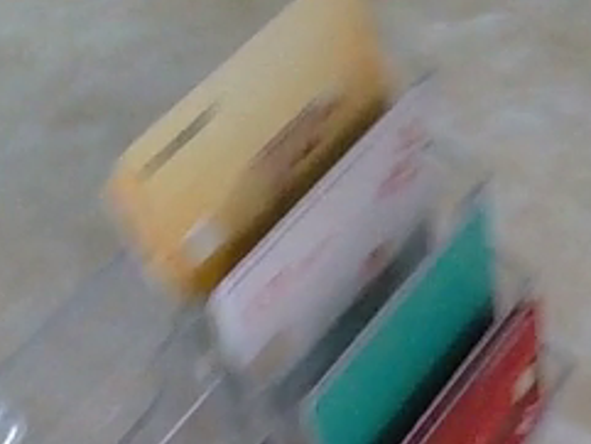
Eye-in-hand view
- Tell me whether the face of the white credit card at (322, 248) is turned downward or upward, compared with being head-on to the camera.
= downward
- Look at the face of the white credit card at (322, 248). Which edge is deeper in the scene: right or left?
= the right edge
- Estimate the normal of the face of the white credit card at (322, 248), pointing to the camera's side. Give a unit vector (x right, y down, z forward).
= (0.80, 0.20, -0.57)
